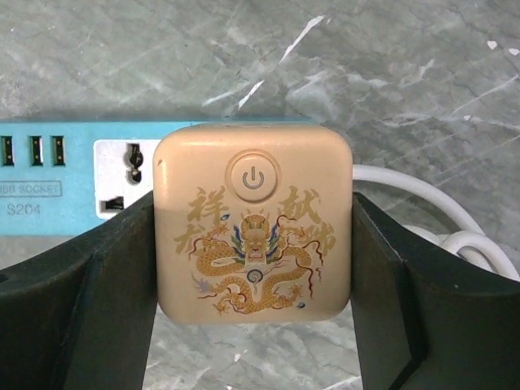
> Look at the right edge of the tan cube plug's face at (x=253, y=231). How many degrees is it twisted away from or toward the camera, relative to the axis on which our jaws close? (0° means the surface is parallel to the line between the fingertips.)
Away from the camera by 3°.
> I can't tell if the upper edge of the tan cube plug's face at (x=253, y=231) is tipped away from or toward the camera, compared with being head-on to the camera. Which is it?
Toward the camera.
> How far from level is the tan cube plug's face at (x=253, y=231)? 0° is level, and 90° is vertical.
5°.
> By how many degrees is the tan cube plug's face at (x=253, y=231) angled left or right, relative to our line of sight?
0°.
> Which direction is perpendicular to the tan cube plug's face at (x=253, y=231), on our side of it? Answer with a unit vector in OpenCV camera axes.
[0.01, 0.19, -0.98]
